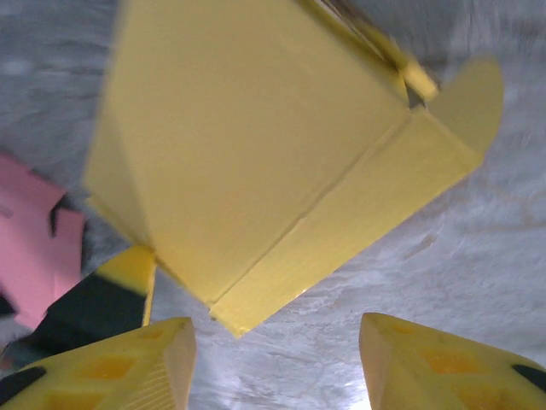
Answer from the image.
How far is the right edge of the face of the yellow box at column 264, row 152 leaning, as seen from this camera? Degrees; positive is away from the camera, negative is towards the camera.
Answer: -31
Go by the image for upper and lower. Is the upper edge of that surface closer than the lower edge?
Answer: Yes
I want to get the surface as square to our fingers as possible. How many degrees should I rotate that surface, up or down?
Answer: Turn it 5 degrees up
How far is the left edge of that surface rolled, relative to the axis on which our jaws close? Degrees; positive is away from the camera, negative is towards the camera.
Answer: 28
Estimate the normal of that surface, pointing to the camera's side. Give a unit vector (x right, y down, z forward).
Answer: x=-0.47, y=0.46, z=-0.76
